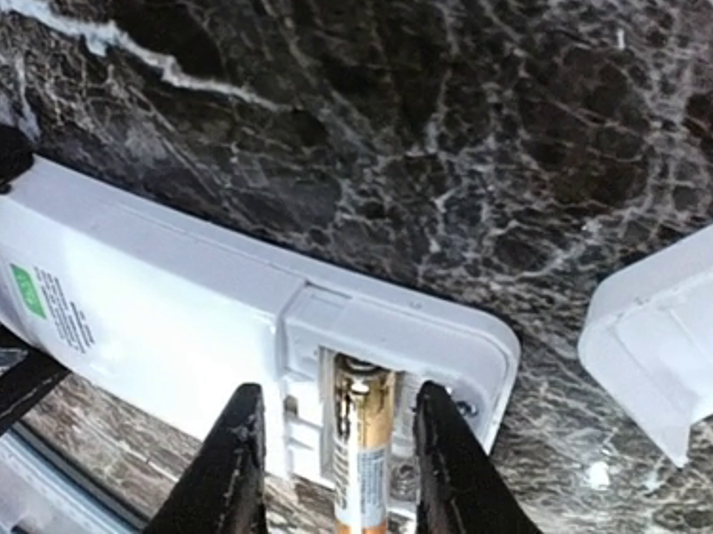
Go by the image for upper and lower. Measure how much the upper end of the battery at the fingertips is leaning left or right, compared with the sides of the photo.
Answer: right by 1 degree
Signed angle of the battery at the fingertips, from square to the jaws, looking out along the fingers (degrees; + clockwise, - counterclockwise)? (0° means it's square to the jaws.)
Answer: 0
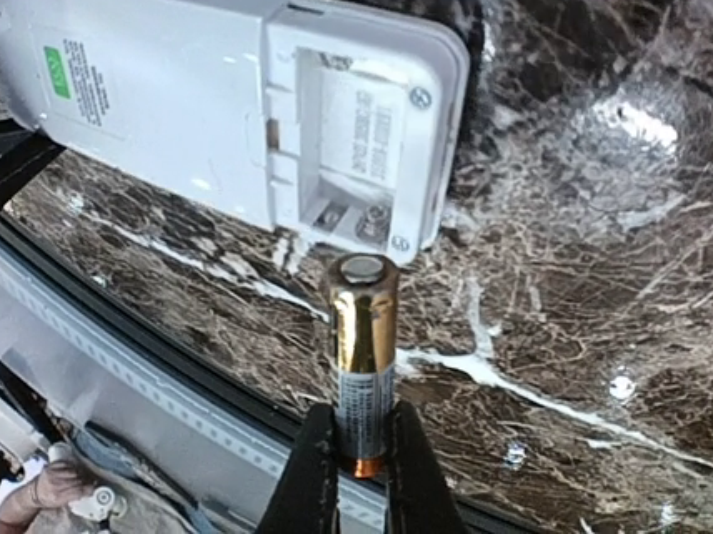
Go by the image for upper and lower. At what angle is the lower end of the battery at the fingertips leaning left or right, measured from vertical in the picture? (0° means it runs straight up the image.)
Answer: left by 2 degrees
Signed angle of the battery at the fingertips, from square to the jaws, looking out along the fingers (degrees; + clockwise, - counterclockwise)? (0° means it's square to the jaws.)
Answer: 2
